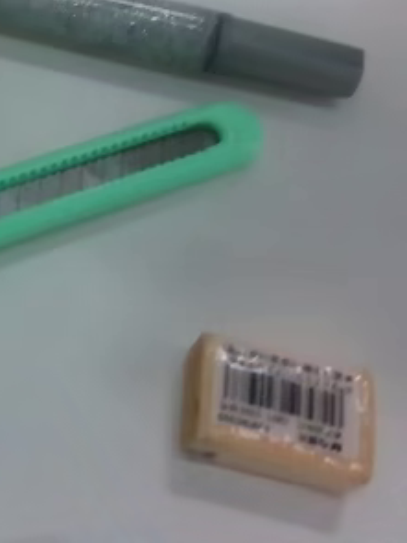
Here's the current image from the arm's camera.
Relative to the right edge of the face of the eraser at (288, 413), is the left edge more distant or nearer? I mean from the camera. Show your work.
Normal (right, down, forward): (0.28, -0.40, -0.87)
Result: nearer

